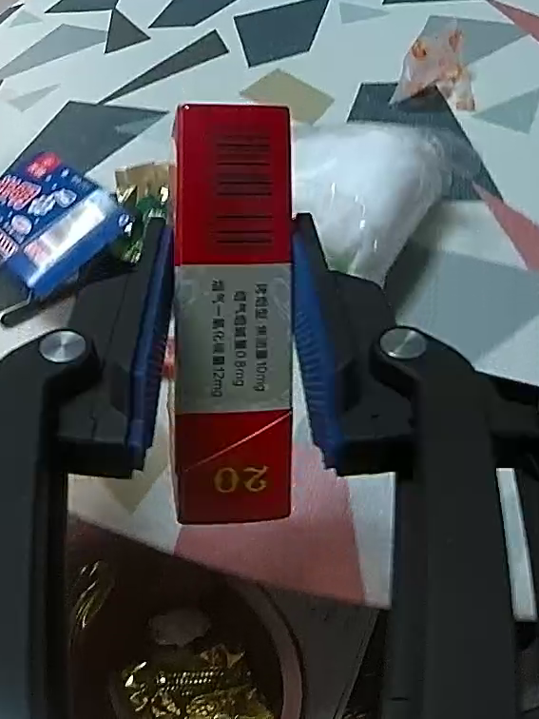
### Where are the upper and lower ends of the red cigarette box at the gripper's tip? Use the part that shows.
(232,102) and (234,525)

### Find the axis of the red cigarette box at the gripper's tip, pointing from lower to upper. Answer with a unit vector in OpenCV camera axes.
x=-0.01, y=-0.98, z=-0.19

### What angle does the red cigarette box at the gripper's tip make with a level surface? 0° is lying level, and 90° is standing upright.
43 degrees

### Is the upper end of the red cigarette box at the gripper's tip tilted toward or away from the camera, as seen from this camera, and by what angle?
toward the camera by 8 degrees

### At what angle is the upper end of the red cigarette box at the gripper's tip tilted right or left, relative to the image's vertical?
0 degrees

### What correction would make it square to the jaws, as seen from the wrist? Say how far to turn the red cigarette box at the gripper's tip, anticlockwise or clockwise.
0 degrees

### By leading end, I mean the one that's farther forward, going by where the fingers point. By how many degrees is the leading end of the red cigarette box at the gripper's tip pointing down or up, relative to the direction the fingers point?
up by 60 degrees

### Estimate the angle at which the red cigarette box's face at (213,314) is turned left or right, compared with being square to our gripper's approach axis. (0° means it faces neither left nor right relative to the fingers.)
right by 6 degrees

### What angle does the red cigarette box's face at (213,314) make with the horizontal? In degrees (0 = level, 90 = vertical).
47 degrees

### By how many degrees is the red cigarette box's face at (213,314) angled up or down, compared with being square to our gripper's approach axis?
up by 30 degrees

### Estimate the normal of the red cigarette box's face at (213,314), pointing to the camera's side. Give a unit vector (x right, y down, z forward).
x=0.17, y=0.19, z=-0.97

